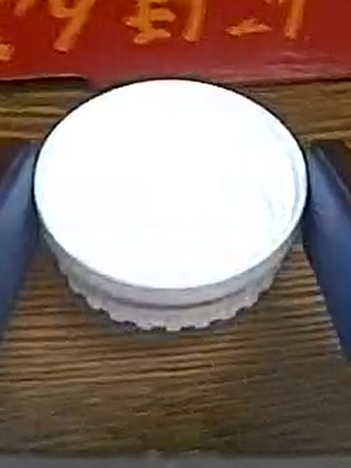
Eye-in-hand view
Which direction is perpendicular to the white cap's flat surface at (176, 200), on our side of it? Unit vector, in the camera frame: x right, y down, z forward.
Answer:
(0.02, -0.52, -0.86)
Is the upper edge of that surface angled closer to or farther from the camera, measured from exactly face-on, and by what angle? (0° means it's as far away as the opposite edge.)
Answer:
Farther from the camera by 33 degrees.
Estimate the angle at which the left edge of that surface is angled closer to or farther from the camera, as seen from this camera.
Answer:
Closer to the camera by 2 degrees.
